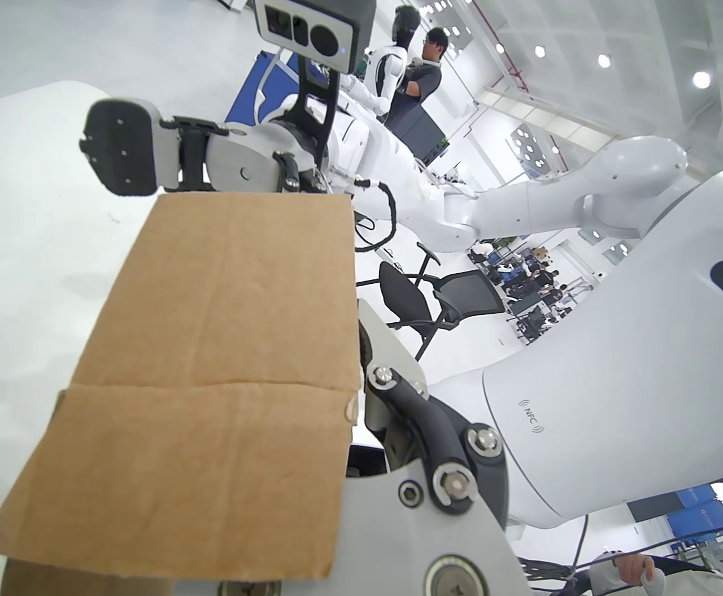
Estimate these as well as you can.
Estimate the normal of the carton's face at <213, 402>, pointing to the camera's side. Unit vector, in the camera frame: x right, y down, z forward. x=0.10, y=-0.62, z=-0.78
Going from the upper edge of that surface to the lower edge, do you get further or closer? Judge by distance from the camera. closer
